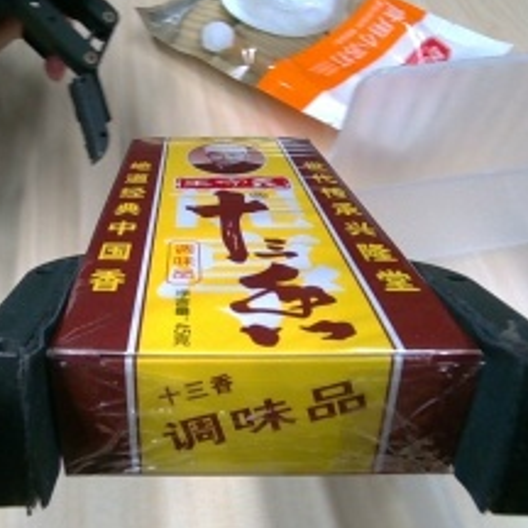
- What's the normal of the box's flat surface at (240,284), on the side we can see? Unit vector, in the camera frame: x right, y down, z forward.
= x=0.07, y=-0.87, z=-0.49
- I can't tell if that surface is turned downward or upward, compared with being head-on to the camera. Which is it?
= Upward
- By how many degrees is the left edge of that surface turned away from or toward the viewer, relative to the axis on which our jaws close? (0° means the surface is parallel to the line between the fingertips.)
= 0°
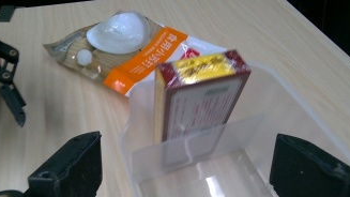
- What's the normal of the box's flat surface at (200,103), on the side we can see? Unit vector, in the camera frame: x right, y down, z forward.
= x=0.34, y=0.73, z=-0.59
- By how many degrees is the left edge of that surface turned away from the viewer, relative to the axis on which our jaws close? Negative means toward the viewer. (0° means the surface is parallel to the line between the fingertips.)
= -18
